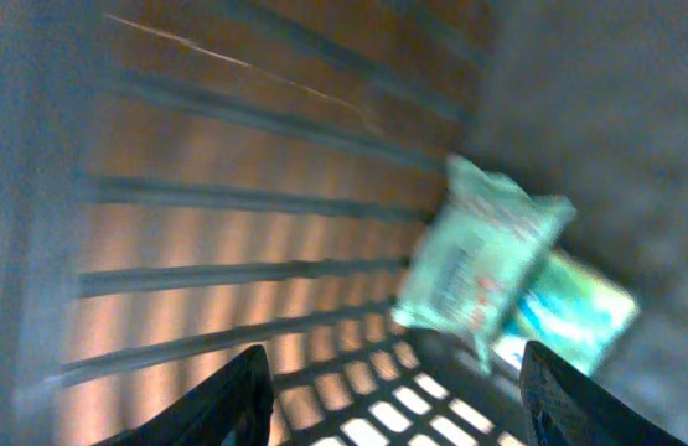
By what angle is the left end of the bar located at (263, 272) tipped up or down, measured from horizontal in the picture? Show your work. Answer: Ends: left (79, 284); right (408, 263)
Result: 4° down.
